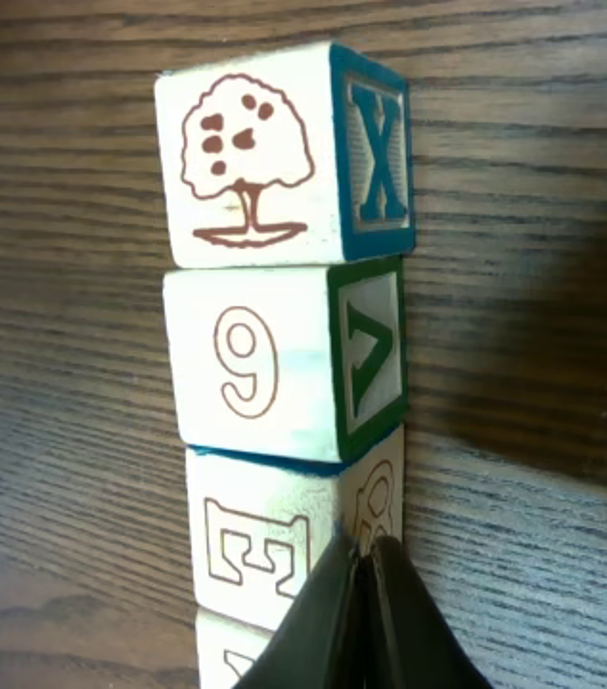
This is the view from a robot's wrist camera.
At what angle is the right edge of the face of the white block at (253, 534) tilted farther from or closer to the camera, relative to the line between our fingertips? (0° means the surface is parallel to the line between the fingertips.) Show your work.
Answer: Normal (right, down, forward): [-0.47, 0.21, -0.86]
Line between the fingertips: [1.00, 0.01, -0.10]
Result: 22° closer to the camera
